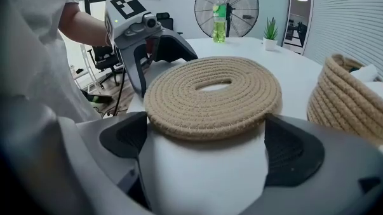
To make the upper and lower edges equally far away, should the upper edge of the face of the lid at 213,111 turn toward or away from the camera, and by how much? Turn it toward the camera by 36°
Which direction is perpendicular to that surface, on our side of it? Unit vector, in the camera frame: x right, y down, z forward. x=-0.10, y=-0.62, z=-0.78
